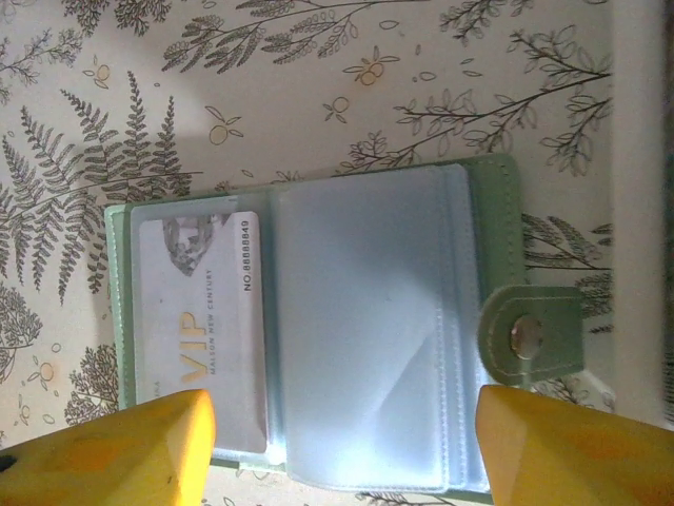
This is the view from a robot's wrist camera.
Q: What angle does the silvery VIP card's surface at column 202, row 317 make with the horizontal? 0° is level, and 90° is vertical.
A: 2 deg
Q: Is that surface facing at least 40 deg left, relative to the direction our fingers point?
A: nope
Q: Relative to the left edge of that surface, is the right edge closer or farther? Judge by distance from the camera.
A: closer
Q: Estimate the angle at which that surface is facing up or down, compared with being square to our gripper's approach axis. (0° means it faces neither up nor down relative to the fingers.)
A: 25 deg up
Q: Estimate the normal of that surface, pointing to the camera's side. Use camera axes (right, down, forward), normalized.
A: (-0.38, 0.01, -0.93)
